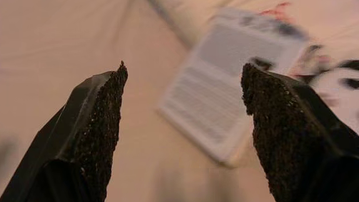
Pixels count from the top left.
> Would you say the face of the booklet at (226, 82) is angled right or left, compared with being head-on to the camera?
Left
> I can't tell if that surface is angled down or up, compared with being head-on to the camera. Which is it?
Up
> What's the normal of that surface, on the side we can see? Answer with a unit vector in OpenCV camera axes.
(-0.48, -0.31, -0.82)
